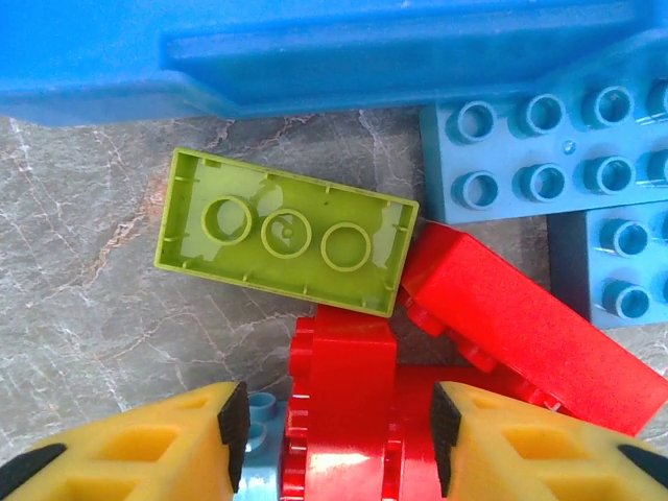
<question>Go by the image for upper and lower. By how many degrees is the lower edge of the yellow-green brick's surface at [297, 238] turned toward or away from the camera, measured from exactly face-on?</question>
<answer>4° away from the camera</answer>
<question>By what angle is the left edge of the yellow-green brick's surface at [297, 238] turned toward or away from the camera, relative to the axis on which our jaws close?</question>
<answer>0°</answer>
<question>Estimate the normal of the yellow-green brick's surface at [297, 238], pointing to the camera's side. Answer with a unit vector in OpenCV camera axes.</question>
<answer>[-0.01, 0.11, -0.99]</answer>
